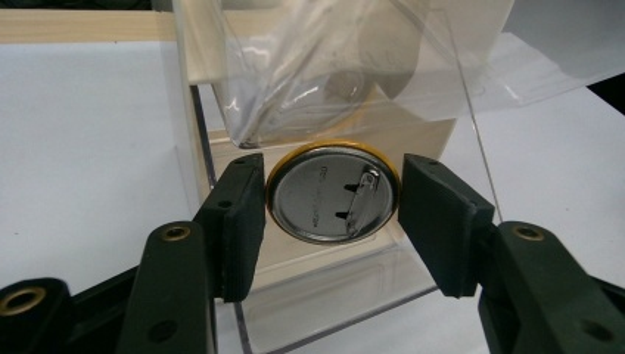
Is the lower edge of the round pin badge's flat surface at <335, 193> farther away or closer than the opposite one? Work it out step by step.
Normal (right, down, forward): [0.03, 0.29, -0.96]
Result: Farther away.

